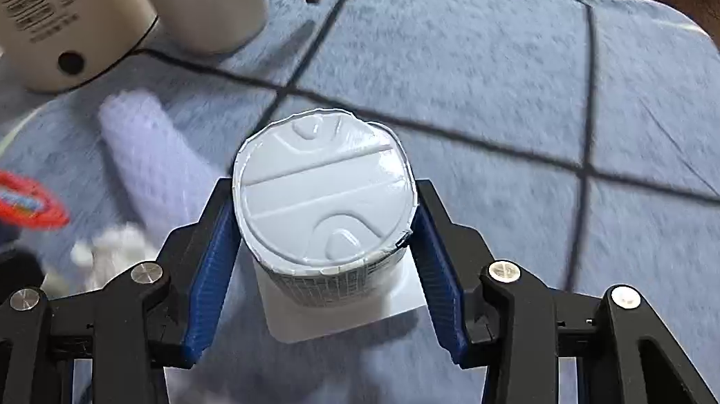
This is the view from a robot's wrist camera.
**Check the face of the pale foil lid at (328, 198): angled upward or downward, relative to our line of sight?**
Upward.

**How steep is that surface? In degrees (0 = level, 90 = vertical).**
7 deg.

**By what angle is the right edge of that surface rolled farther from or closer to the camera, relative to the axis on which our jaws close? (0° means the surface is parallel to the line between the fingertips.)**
Closer to the camera by 4 deg.

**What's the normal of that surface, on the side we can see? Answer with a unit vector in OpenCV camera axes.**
(0.01, -0.36, -0.93)

